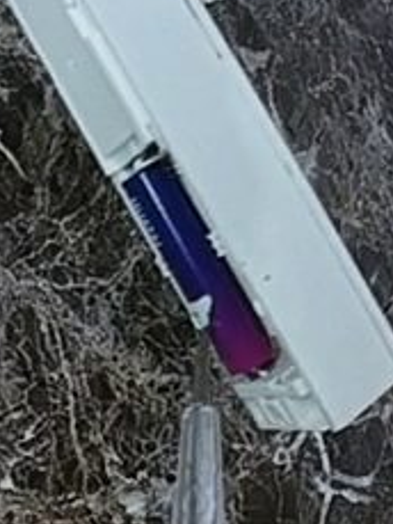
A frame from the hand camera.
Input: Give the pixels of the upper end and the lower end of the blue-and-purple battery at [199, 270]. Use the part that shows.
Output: [139, 167] and [260, 373]
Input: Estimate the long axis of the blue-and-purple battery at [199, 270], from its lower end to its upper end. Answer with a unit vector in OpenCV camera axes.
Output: x=-0.50, y=-0.86, z=-0.01
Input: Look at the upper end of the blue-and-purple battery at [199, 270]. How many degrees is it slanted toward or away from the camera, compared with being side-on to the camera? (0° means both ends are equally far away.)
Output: Toward the camera by 1 degree
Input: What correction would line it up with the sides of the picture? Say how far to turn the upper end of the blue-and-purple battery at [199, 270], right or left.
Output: Turn it right by 30 degrees
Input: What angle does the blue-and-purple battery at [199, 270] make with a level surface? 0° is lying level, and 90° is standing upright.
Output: 6 degrees
